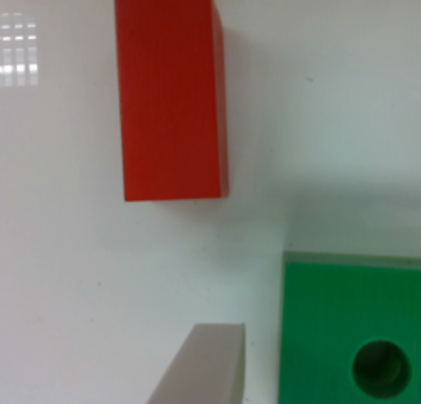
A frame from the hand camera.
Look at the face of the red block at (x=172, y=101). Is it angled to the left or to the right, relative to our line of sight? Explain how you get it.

Normal (right, down, forward): [-0.08, 0.06, -0.99]
Result: to the left

